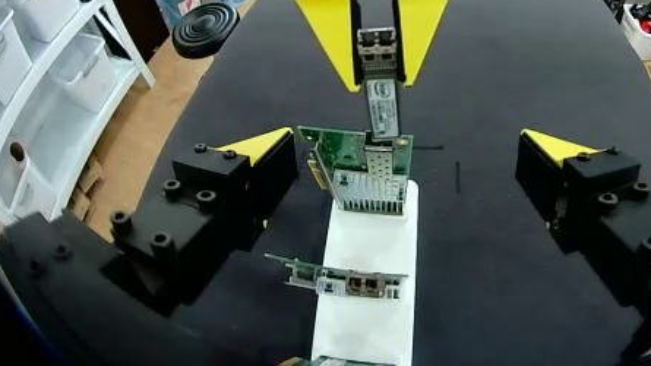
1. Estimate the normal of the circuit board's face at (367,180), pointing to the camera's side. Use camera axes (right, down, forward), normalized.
x=-0.20, y=0.91, z=-0.37
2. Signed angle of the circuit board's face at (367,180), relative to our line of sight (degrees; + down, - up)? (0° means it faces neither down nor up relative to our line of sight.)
66
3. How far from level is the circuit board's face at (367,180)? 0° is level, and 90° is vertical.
88°.
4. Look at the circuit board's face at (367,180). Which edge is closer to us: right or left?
The right edge.
